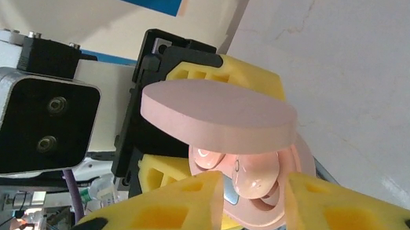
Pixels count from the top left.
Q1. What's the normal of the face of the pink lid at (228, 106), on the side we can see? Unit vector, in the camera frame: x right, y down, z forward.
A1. (0.07, -0.93, -0.37)

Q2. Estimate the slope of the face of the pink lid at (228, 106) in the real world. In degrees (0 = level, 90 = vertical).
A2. 78 degrees

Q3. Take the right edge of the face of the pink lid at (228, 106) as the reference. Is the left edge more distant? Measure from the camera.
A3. No

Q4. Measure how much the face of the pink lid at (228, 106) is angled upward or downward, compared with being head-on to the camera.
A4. Upward by 70 degrees

